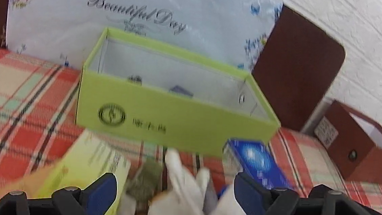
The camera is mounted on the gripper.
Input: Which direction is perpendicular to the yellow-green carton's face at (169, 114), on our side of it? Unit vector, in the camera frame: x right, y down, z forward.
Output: [0.10, 0.60, -0.79]
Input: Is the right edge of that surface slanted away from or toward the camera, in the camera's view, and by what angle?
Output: 2 deg away from the camera.
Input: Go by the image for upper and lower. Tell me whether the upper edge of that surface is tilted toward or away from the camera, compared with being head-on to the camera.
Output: Toward the camera.
